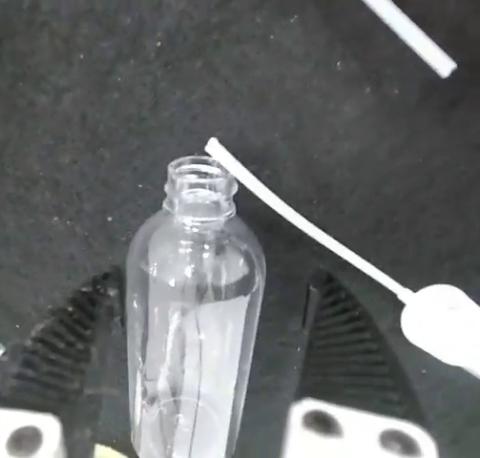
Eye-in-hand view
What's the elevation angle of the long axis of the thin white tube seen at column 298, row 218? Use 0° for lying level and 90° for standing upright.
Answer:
0 degrees
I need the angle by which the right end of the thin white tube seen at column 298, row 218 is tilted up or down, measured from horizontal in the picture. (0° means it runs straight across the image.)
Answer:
37 degrees down
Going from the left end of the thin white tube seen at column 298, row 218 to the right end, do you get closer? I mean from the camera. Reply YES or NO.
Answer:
NO
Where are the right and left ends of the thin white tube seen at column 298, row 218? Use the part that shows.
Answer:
column 406, row 299 and column 203, row 147
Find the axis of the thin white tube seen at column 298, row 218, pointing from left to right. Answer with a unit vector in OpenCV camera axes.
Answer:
[0.76, 0.55, 0.36]
